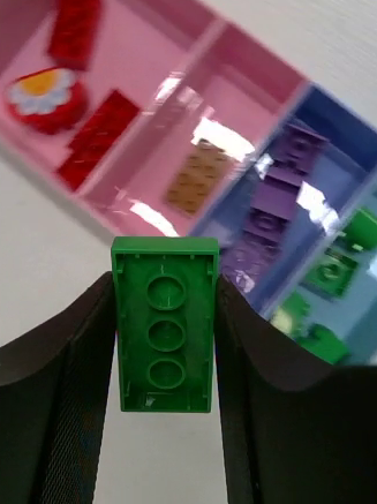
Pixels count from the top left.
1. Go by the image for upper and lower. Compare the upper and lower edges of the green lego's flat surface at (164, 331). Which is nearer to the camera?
Upper.
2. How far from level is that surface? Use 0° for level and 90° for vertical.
24 deg.
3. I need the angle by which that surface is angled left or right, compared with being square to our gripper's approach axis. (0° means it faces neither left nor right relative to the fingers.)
Right by 1 deg.
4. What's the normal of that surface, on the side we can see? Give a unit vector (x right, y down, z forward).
x=0.02, y=0.38, z=-0.92
